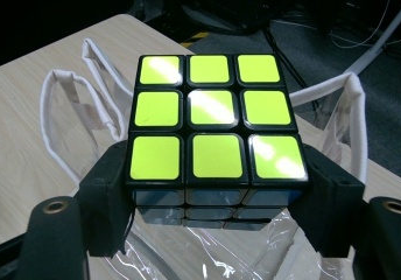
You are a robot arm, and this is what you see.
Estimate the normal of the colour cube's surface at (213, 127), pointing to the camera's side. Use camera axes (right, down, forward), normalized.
x=0.05, y=-0.47, z=-0.88

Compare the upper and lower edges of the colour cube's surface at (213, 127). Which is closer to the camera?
the lower edge

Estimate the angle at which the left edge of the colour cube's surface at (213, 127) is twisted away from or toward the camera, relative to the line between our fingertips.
0 degrees

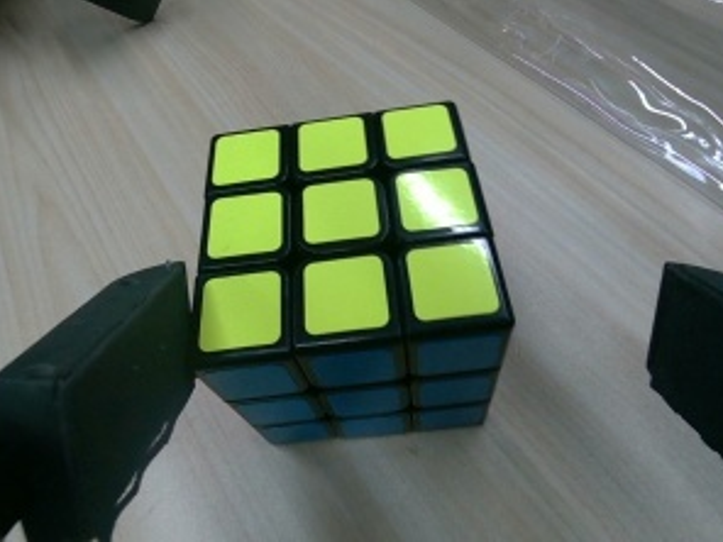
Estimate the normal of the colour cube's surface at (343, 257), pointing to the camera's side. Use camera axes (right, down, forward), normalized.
x=-0.16, y=-0.48, z=-0.86

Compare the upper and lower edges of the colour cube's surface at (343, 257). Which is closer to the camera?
the lower edge

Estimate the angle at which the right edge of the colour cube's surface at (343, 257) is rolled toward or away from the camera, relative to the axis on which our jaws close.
8 degrees toward the camera

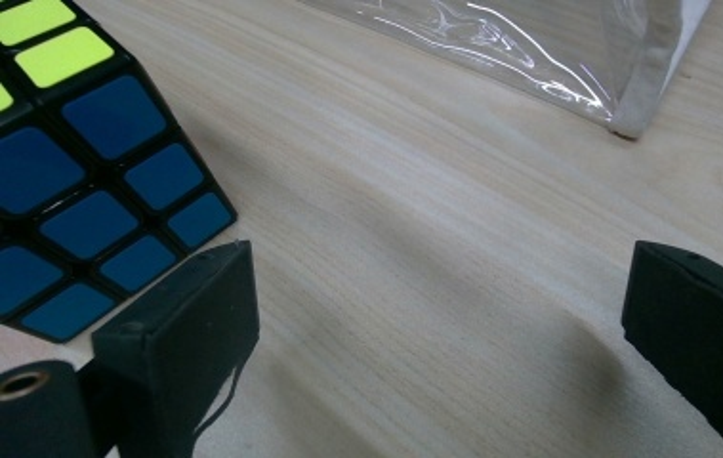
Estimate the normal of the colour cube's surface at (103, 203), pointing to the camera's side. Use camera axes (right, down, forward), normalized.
x=0.67, y=0.58, z=-0.47

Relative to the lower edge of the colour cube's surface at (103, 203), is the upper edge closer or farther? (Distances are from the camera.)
closer

